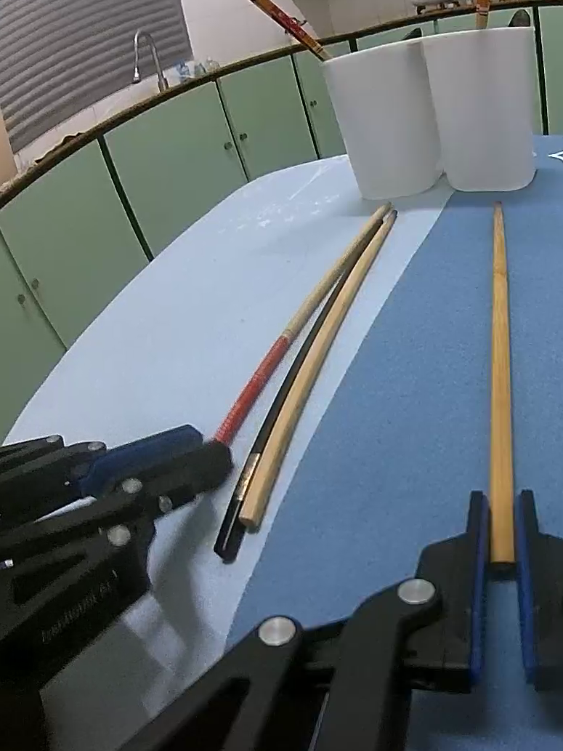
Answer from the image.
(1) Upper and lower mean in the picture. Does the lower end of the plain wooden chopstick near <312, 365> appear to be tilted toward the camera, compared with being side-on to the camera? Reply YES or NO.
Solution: YES
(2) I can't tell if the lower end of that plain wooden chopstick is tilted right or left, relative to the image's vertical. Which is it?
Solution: left
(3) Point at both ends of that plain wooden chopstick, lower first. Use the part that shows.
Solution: <247, 528> and <395, 210>
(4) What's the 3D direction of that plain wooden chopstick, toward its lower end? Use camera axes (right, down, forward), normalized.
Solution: (-0.37, 0.70, -0.61)
